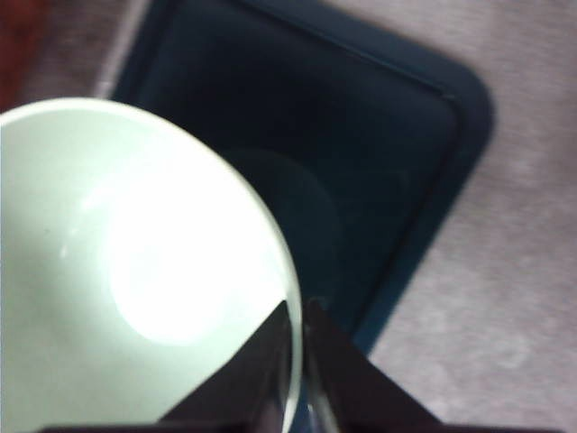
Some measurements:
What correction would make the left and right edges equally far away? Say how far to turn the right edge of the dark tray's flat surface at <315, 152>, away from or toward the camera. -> turn it away from the camera by 8 deg
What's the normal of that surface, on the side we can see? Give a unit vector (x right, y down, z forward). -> [-0.20, 0.07, -0.98]
